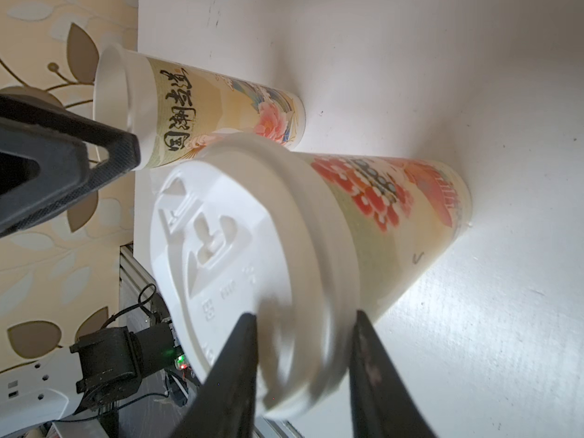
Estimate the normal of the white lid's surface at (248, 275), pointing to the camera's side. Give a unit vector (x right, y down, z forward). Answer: (-0.66, 0.24, -0.71)
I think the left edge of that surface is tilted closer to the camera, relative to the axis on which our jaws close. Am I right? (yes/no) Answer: No.
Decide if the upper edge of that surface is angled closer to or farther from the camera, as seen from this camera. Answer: Closer.
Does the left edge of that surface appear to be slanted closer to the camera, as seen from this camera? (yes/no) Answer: No.
